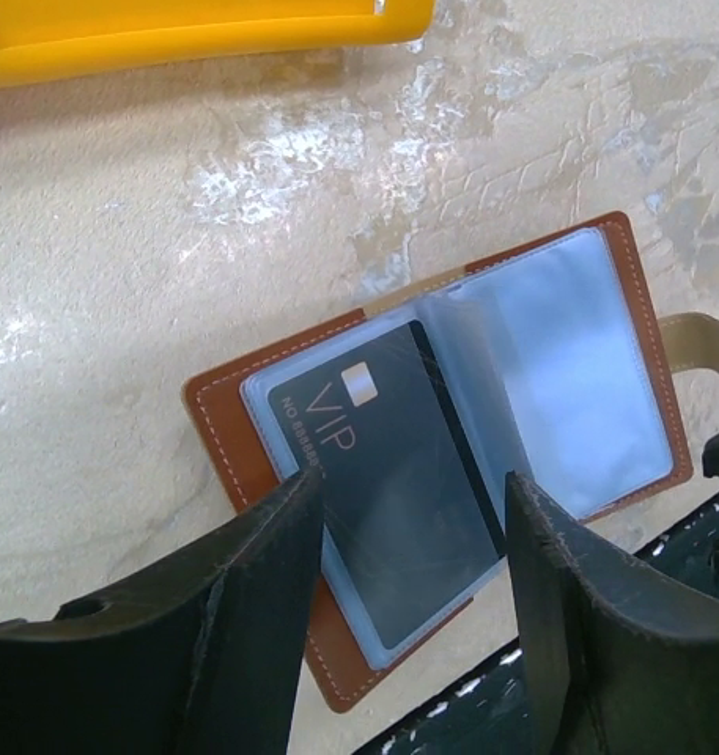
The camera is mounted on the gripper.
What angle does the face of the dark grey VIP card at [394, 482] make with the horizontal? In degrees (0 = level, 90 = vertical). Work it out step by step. Normal (right, down, forward): (0.46, -0.05, -0.89)
Up: (0.22, 0.08, -0.97)
Result: 17°
